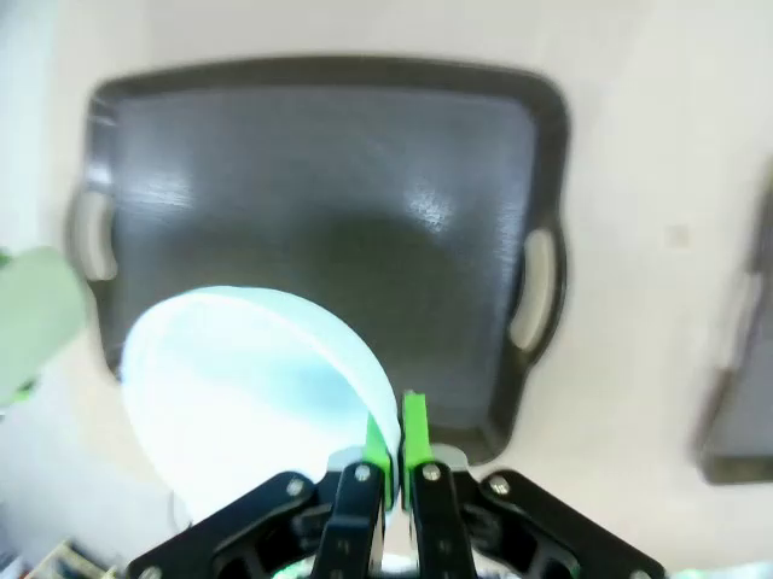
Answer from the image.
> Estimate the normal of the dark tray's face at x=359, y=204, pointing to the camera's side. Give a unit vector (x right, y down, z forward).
[-0.29, 0.27, -0.92]
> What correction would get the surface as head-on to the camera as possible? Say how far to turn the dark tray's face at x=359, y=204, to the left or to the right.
Turn it to the right by 20°.
